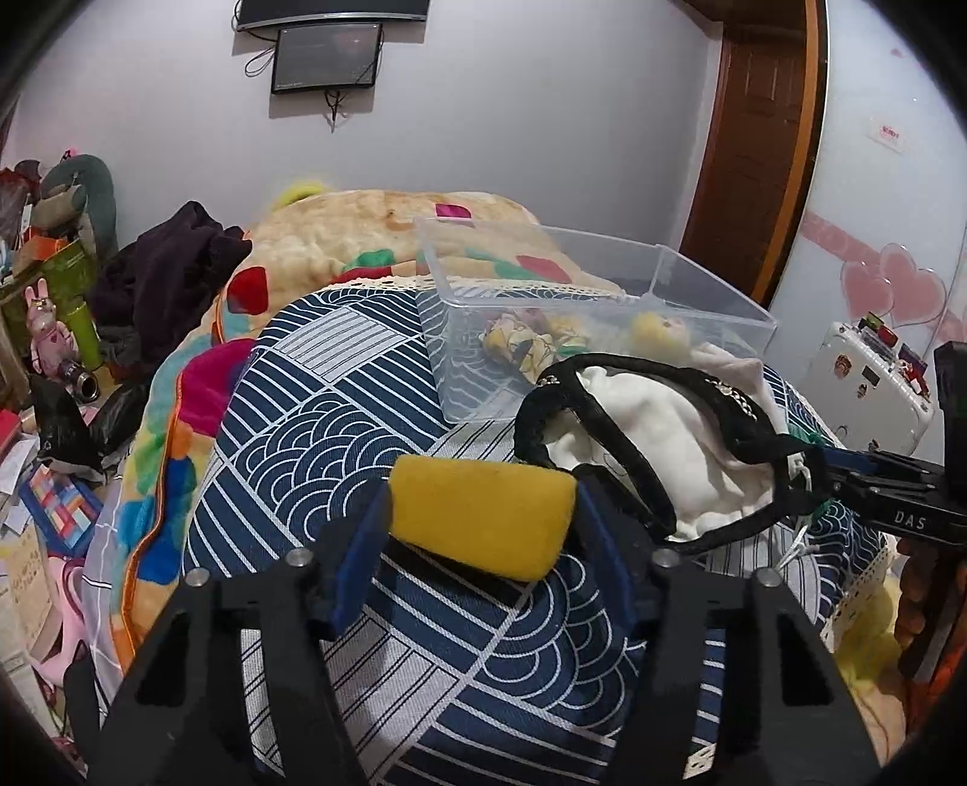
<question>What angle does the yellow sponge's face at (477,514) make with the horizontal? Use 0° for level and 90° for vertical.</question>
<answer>40 degrees</answer>
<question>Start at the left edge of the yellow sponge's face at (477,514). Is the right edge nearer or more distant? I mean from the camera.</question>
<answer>Nearer</answer>
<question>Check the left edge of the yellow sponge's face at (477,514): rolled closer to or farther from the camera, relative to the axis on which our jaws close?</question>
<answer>Farther</answer>
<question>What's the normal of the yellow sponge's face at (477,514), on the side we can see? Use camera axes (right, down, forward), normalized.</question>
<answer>x=-0.25, y=-0.29, z=-0.92</answer>
